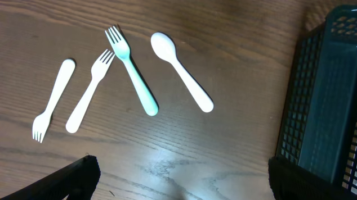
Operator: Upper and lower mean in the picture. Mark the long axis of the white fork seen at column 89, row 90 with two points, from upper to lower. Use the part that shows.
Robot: column 109, row 50 and column 69, row 132
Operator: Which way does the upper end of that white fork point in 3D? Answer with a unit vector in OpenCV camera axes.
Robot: (0.48, -0.87, -0.10)
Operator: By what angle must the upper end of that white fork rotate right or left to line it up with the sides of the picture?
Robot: Turn it 26° left
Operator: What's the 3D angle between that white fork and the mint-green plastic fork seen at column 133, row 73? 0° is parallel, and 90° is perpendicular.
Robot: 55°
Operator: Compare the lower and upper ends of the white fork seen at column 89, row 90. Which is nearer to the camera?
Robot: The upper end
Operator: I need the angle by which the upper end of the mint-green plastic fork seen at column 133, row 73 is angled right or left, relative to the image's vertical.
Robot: 27° left
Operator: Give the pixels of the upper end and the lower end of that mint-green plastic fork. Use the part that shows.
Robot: column 110, row 27 and column 154, row 115
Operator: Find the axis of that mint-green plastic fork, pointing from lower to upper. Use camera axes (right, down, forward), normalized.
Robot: (-0.44, -0.90, -0.03)
